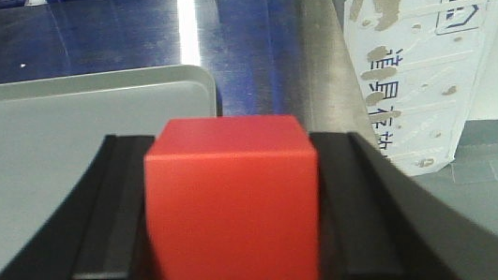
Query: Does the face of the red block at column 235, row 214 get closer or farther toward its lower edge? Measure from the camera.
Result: farther
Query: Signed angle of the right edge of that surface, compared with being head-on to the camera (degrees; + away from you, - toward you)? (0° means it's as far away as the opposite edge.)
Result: 5
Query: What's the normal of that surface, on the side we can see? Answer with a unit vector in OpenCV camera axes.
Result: (0.11, 0.31, -0.94)
